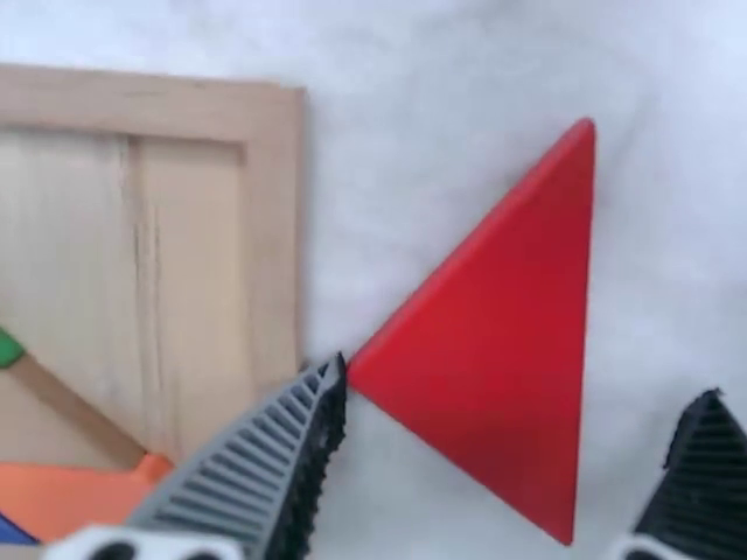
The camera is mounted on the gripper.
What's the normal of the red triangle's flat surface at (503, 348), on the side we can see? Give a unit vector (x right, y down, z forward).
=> x=-0.04, y=0.36, z=-0.93
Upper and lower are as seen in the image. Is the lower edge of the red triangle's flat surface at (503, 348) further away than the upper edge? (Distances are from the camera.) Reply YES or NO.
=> YES
